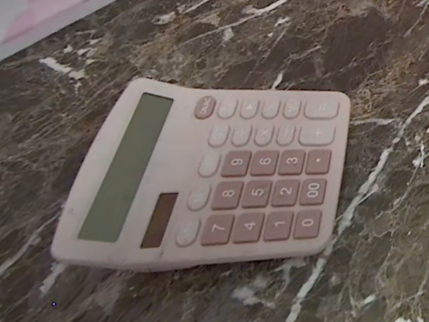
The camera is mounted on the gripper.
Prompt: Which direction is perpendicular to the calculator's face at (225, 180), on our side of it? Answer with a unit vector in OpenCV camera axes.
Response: x=-0.15, y=-0.52, z=-0.84

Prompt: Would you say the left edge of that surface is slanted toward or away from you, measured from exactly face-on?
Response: Away from me.

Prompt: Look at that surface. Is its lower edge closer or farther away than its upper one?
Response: Closer.

